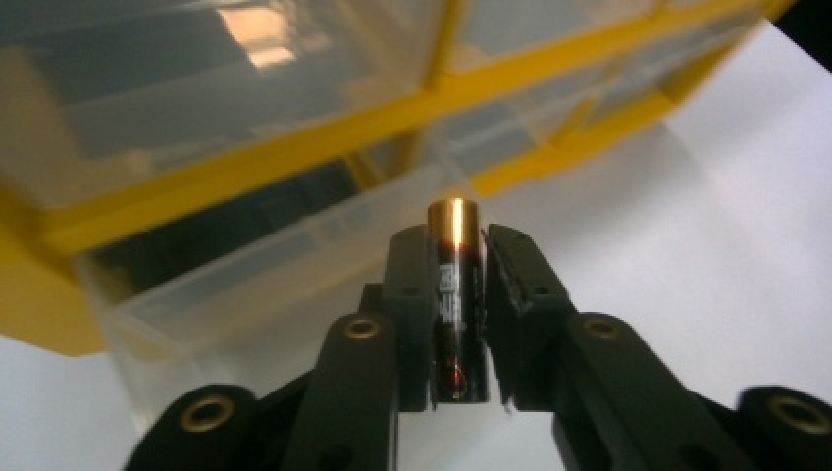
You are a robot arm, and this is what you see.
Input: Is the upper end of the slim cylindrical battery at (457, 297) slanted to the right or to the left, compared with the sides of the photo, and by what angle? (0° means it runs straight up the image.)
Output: 3° to the left
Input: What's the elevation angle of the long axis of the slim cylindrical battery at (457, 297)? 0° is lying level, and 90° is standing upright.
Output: 1°
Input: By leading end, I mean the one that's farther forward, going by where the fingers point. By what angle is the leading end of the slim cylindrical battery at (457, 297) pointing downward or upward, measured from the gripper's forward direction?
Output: 45° upward
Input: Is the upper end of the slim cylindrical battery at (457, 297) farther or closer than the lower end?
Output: farther
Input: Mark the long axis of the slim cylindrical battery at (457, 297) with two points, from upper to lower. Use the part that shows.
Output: (452, 199) and (462, 401)
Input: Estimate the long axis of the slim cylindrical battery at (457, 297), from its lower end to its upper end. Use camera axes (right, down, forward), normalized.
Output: [-0.01, -0.89, 0.46]
